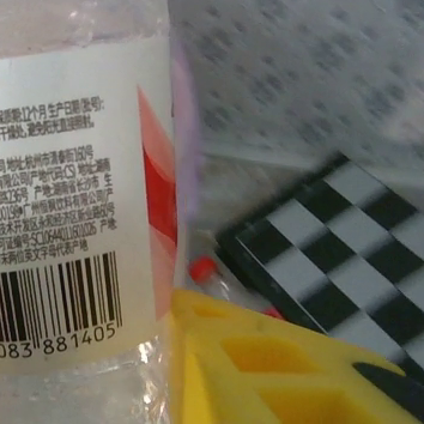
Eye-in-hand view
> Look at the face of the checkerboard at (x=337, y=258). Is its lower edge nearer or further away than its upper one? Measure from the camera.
Nearer.
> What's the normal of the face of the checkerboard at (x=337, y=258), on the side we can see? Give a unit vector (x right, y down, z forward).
(-0.02, -0.47, -0.88)
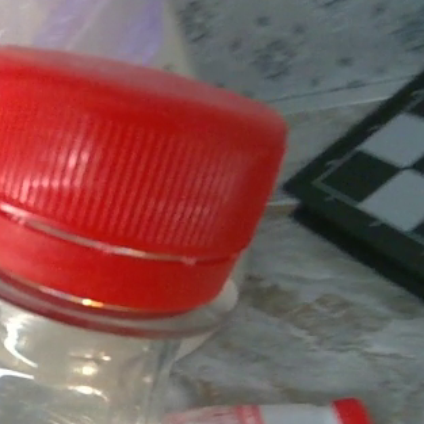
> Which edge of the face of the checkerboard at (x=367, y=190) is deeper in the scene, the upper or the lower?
Upper.
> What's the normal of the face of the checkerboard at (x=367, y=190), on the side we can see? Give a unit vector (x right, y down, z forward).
(-0.30, -0.58, -0.76)
